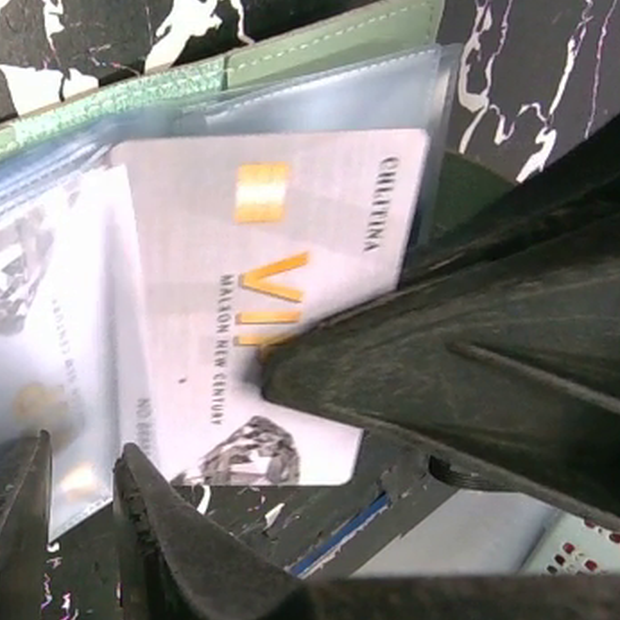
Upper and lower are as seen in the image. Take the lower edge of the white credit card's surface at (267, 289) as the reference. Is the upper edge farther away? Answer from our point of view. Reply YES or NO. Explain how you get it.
Normal (right, down, forward): [0.20, 0.51, -0.83]
Result: NO
